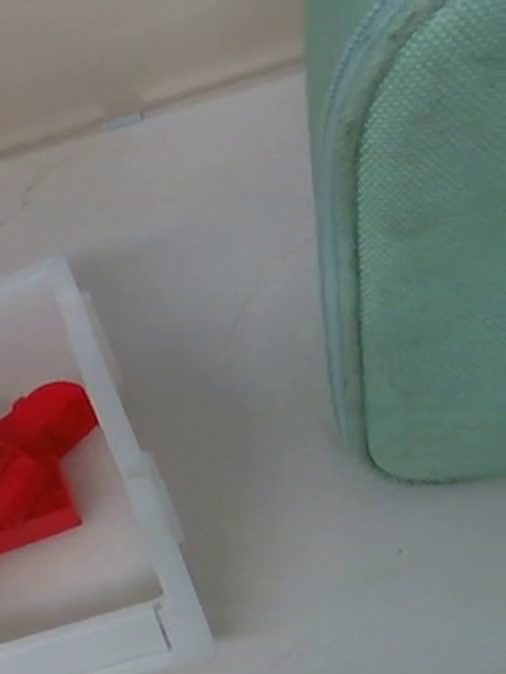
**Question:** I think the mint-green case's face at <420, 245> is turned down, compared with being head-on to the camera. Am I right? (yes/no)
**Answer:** Yes

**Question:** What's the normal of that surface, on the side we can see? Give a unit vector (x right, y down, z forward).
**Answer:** (0.04, 0.80, -0.59)

